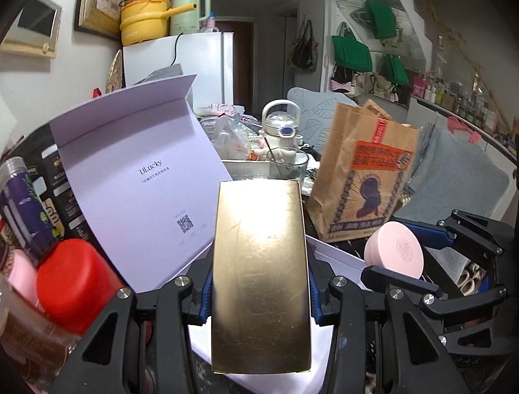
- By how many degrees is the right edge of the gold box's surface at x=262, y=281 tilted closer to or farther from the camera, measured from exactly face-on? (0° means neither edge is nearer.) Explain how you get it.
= Normal (right, down, forward): x=0.01, y=-0.47, z=-0.88
Result: 1° farther from the camera.
